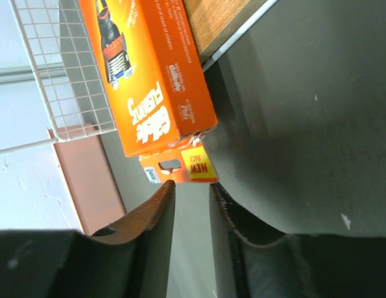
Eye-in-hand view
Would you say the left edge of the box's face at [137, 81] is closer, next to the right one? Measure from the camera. no
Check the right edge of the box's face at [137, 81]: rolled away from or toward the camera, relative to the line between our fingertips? toward the camera
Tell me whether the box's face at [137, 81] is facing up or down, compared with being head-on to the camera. down
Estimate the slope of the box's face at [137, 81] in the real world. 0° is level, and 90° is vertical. 2 degrees
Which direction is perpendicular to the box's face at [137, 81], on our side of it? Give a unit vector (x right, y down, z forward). x=-0.82, y=0.26, z=-0.51
